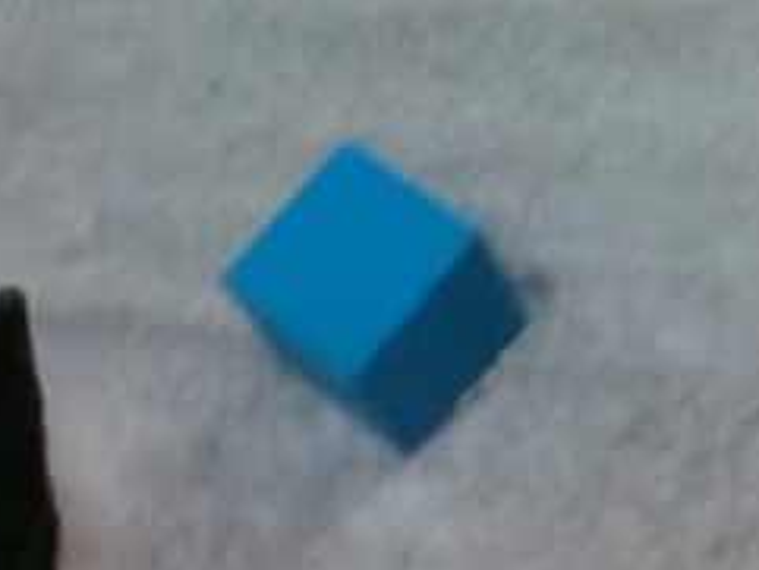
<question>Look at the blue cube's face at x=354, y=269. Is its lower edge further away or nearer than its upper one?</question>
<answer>Nearer</answer>
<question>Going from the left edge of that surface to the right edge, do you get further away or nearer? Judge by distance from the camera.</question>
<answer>Nearer</answer>
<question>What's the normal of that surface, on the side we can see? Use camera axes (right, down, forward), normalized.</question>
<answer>x=-0.31, y=-0.44, z=-0.84</answer>
